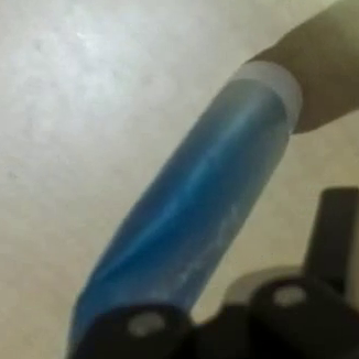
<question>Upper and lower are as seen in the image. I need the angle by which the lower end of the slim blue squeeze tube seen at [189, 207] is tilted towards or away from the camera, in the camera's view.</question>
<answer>towards by 59 deg</answer>
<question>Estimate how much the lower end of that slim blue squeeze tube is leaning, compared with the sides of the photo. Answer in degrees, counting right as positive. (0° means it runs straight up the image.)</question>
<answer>-36</answer>
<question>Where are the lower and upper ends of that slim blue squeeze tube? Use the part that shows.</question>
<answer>[80, 355] and [288, 72]</answer>
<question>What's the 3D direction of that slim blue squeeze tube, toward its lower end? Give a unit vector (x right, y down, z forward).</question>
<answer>[-0.34, 0.44, -0.83]</answer>
